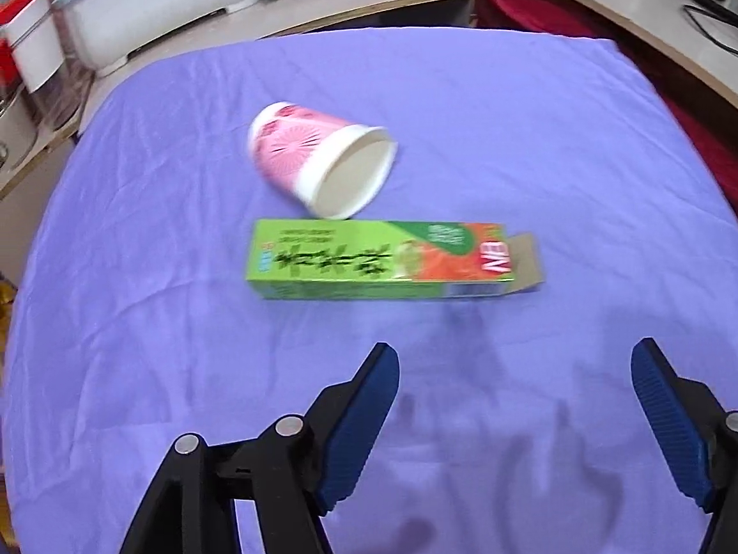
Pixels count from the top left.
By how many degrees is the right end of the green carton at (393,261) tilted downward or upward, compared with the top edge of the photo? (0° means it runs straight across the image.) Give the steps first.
Ends: right (542,262); left (245,258)
Result: 1° down

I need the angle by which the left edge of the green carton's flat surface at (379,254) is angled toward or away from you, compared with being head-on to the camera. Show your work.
Normal (right, down, forward): (-0.10, -0.44, -0.89)
Result: 5° away

